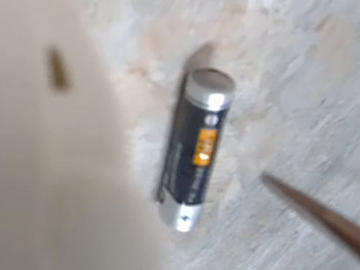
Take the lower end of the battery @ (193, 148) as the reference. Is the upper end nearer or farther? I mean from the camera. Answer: nearer
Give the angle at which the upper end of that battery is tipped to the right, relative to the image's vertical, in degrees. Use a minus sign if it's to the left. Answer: 11
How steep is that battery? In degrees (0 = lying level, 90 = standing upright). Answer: 3 degrees
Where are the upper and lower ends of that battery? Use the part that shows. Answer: (209, 68) and (176, 230)
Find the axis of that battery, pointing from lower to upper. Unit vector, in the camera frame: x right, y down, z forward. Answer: x=0.16, y=-0.78, z=-0.60
